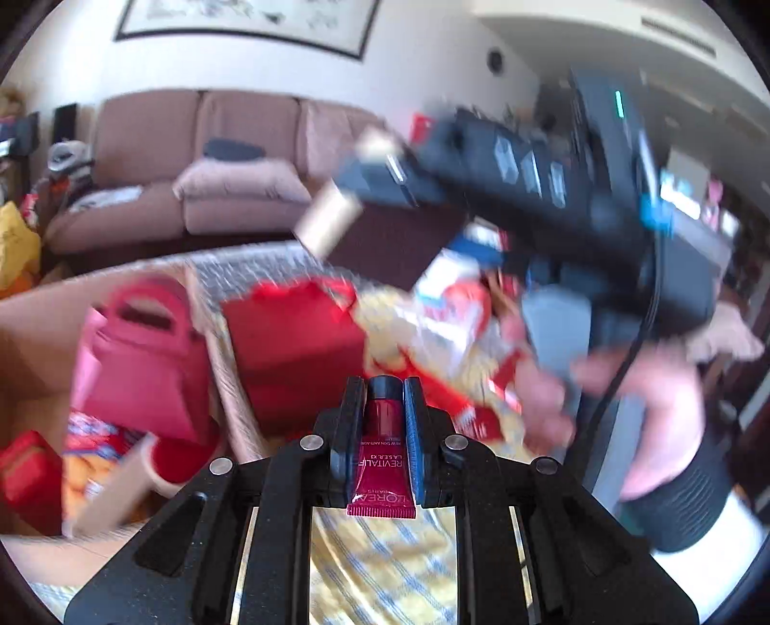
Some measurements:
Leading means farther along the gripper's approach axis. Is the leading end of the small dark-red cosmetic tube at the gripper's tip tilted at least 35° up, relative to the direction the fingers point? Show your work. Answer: Ends: upper [386, 375]; lower [383, 518]
Axis, lower to upper (right, down, forward): (0.02, -0.50, 0.87)
Fingers: (-0.02, -0.27, 0.96)
Result: Nope
